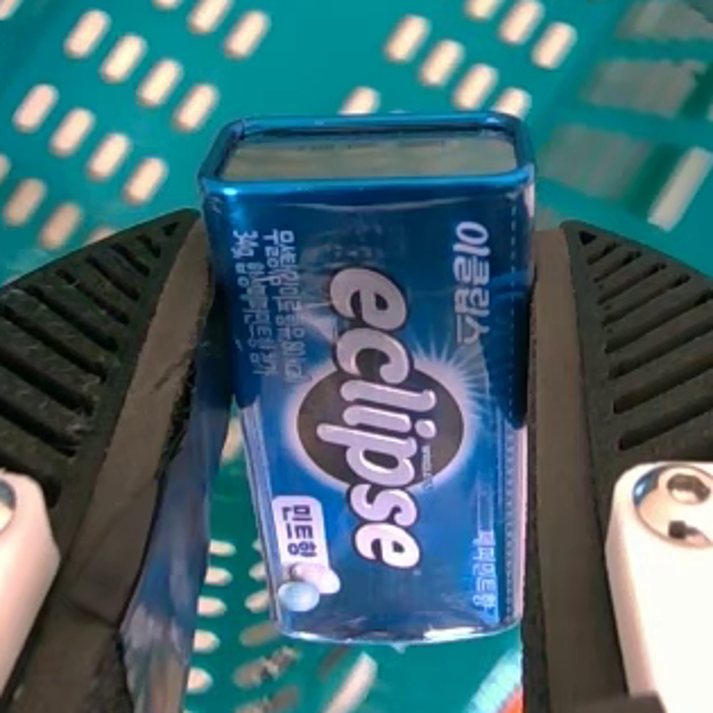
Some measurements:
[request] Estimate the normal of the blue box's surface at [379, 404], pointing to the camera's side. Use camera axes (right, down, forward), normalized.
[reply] [-0.10, 0.53, -0.84]
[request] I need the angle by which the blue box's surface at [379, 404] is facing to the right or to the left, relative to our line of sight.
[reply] 6 degrees left.
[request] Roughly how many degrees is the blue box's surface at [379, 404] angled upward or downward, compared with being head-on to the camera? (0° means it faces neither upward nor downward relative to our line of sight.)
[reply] 35 degrees down.
